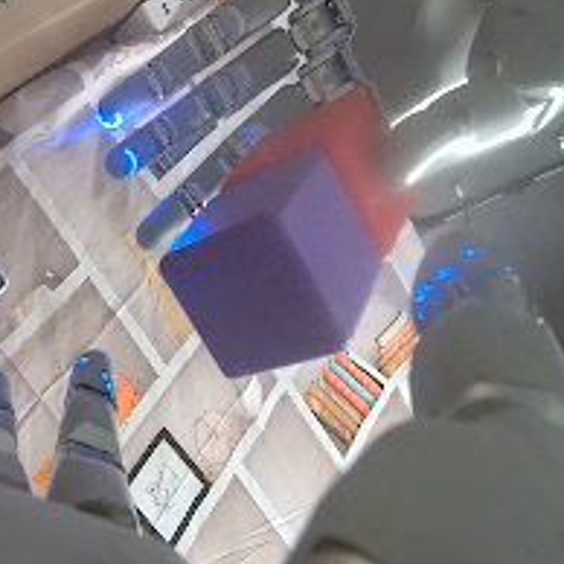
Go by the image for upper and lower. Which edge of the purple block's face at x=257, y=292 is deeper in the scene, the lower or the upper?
The lower edge.
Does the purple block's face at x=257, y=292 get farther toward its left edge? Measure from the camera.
Yes.
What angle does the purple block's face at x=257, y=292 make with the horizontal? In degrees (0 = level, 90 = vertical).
89 degrees.
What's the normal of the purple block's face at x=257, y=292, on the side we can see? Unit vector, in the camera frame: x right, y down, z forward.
x=-0.26, y=0.45, z=-0.86
